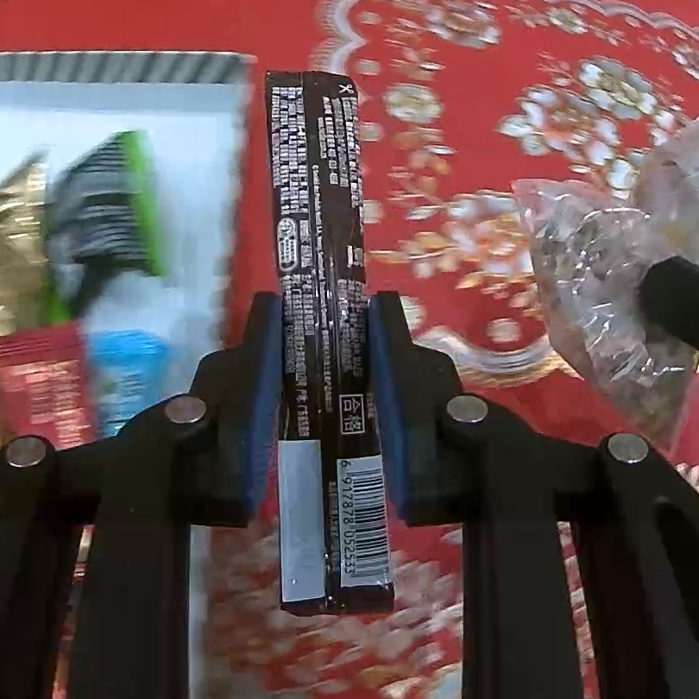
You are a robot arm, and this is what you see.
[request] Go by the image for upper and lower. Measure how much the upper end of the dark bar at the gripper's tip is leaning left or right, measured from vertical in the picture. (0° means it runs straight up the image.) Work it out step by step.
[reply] Ends: upper x=308, y=69; lower x=337, y=615
Result: 3° left
